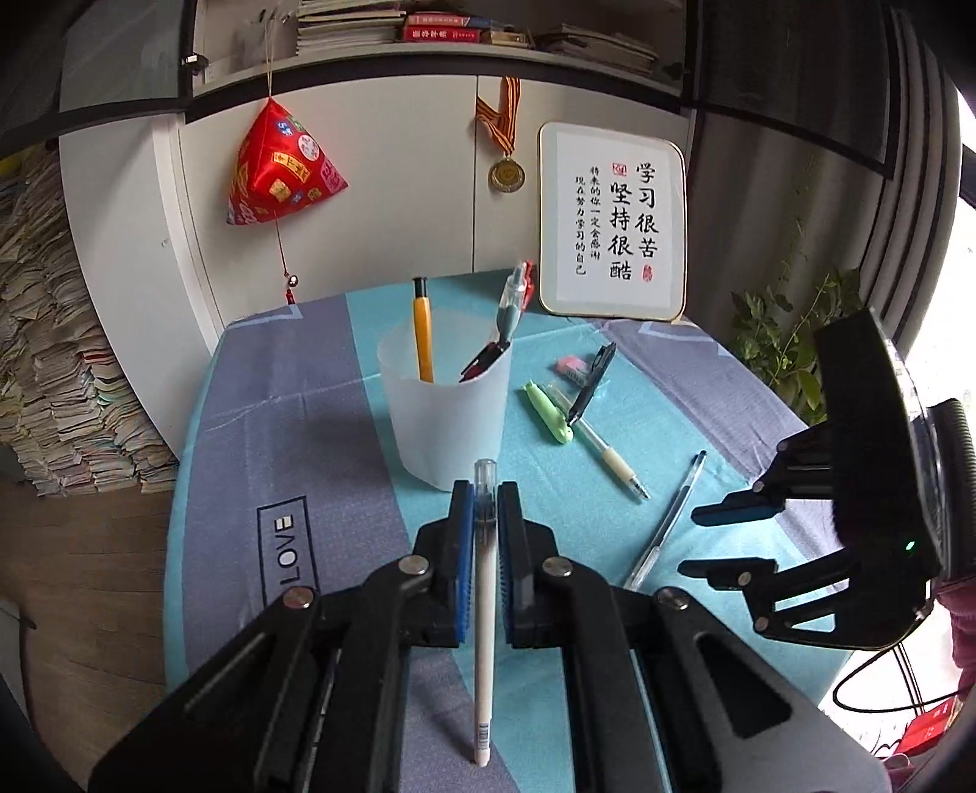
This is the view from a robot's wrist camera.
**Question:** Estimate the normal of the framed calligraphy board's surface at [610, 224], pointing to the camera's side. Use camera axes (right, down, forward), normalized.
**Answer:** [0.05, 0.29, -0.96]

